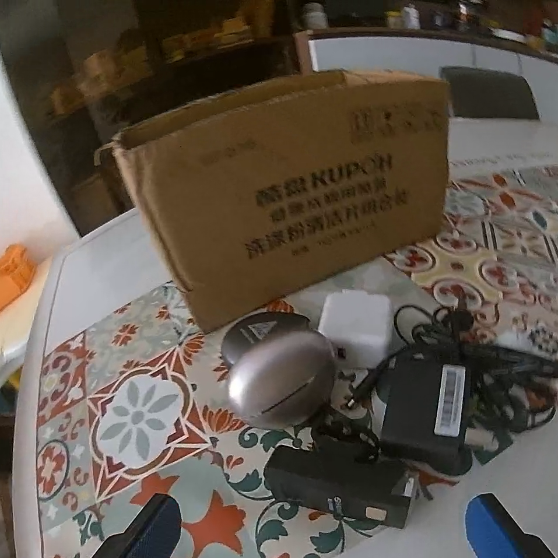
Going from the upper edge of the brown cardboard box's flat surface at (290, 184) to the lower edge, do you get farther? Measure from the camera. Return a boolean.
True
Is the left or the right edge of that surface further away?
Right
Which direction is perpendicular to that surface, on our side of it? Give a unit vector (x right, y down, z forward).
(0.40, 0.51, -0.76)
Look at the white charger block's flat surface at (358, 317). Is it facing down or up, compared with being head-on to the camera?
Up
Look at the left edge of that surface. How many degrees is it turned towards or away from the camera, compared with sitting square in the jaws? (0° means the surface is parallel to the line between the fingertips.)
Away by 7 degrees
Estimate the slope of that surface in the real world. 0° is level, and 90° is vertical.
1 degree
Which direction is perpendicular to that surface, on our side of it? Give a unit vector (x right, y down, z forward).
(-0.20, -0.78, -0.60)
